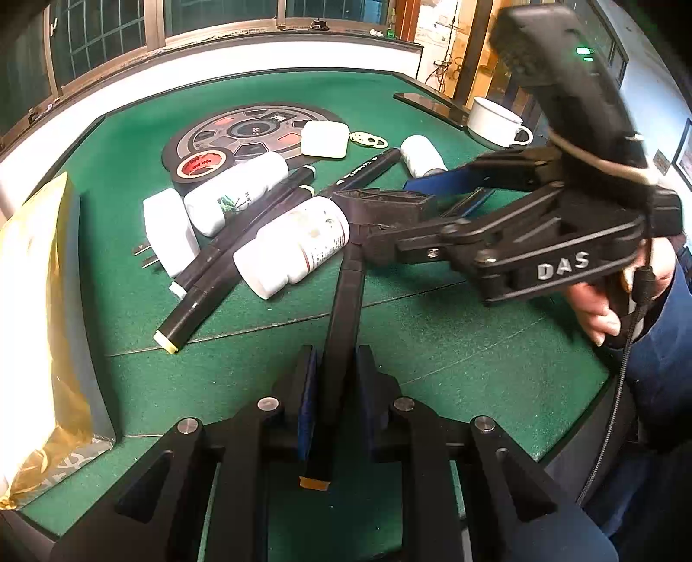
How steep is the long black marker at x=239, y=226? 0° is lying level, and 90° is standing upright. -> 0°
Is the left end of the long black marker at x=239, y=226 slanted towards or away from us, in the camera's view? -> towards
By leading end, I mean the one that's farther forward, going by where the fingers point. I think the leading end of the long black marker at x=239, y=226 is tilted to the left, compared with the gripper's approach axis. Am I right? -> no
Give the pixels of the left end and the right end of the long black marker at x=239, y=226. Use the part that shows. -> x=173, y=292 and x=312, y=166
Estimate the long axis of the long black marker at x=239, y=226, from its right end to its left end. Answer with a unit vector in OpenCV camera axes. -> x=-0.46, y=0.69, z=-0.56
